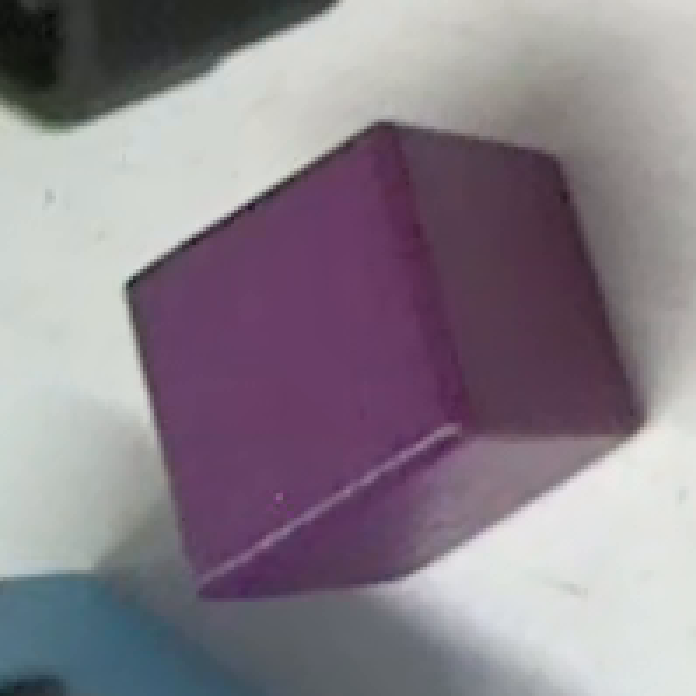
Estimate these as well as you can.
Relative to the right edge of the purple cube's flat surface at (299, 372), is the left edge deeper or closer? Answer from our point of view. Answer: deeper
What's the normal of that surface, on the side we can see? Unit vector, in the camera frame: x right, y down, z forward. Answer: x=-0.58, y=-0.06, z=-0.81
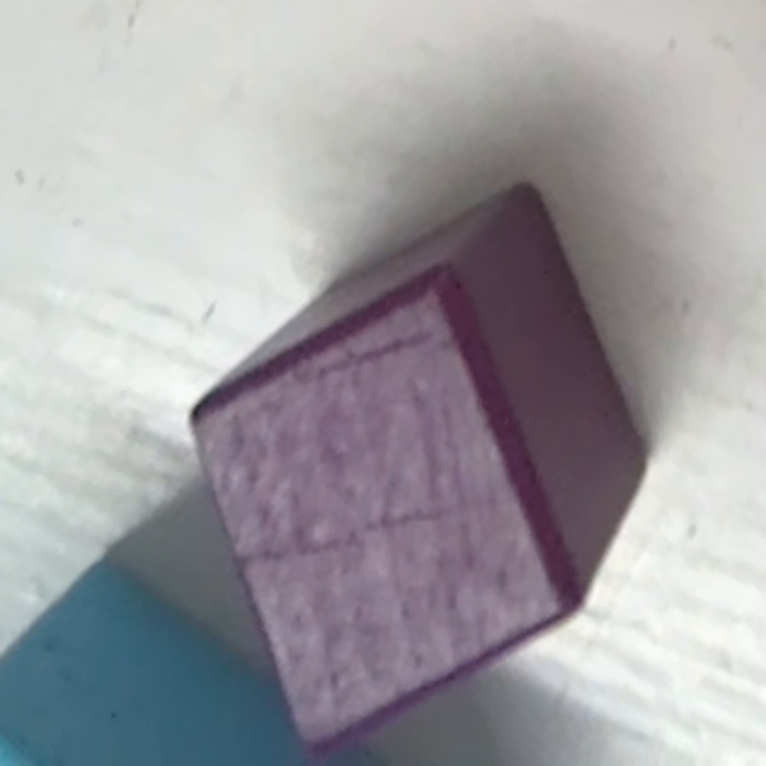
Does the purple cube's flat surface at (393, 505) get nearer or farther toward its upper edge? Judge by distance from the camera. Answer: nearer
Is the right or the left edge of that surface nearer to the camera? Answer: right
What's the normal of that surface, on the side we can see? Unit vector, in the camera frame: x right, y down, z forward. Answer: x=-0.34, y=0.31, z=-0.89
